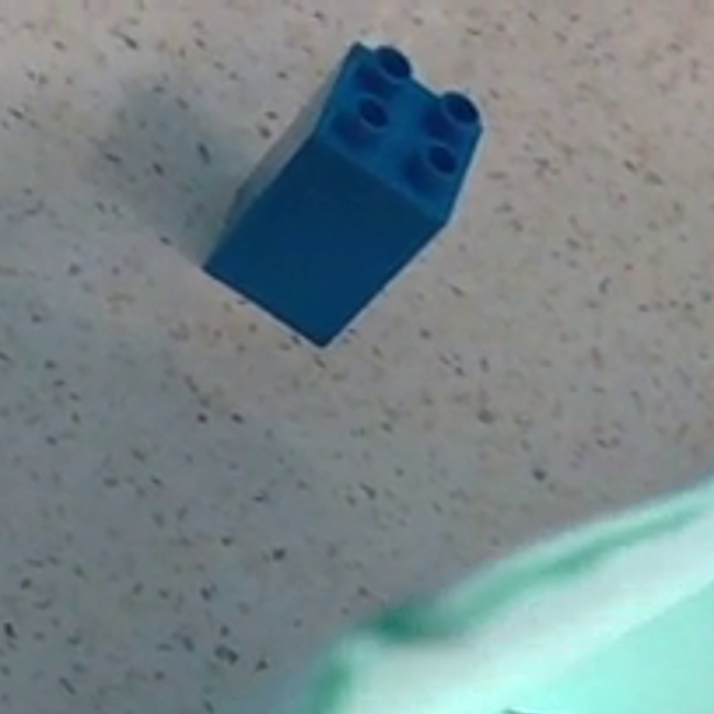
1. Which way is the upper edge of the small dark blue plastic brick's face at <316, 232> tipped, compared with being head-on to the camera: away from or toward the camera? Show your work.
Normal (right, down, forward): [-0.21, 0.62, -0.76]
Result: Toward the camera.
